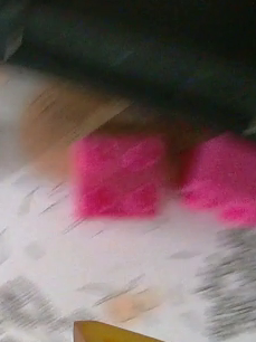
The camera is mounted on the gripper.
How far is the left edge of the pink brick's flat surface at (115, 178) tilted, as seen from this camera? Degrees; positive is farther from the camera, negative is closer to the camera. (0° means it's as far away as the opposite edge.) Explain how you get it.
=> Normal (right, down, forward): (0.13, -0.08, -0.99)
Result: -6
